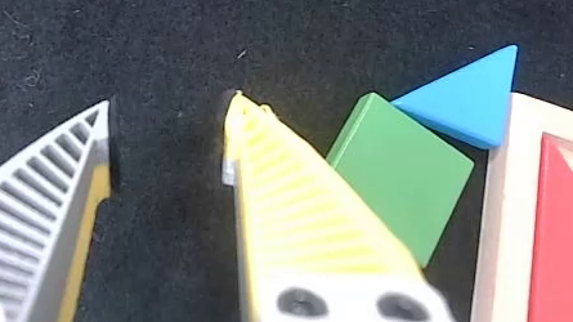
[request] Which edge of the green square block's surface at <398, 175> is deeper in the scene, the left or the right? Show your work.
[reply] Normal (right, down, forward): x=0.33, y=-0.07, z=-0.94
Result: right
